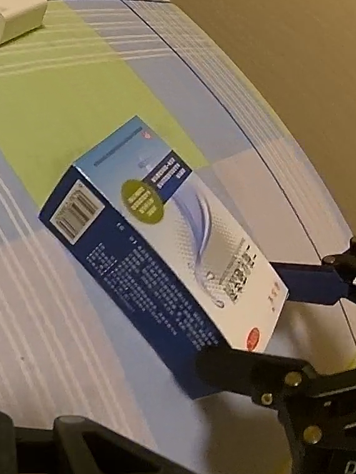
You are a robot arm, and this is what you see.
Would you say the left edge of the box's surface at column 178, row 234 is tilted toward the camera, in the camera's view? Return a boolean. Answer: True
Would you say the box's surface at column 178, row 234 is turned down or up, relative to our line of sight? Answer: Up
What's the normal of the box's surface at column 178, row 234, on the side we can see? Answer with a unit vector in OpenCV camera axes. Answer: (0.58, -0.47, -0.67)
